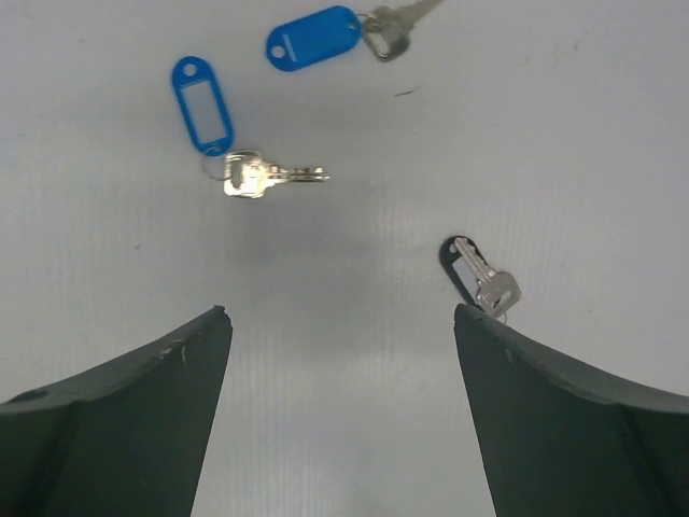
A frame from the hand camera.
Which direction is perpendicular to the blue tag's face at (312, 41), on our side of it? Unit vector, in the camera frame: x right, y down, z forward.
x=0.07, y=0.15, z=-0.99
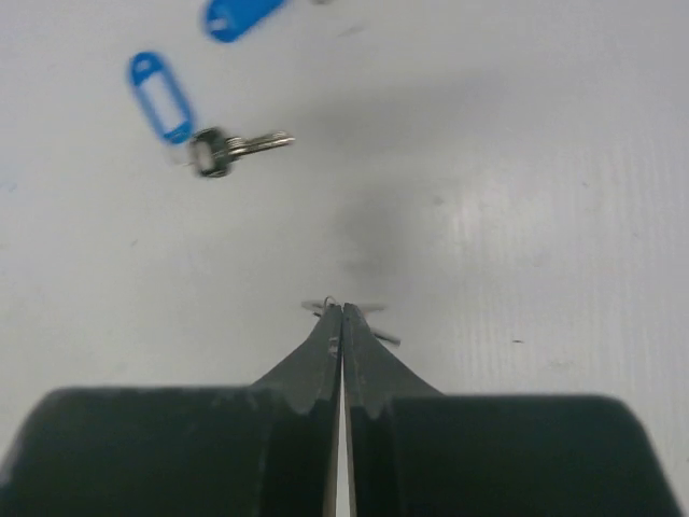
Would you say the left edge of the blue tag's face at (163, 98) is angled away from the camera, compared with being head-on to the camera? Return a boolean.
true
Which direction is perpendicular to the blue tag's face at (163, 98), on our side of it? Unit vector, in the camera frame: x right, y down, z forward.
x=-0.14, y=0.15, z=-0.98
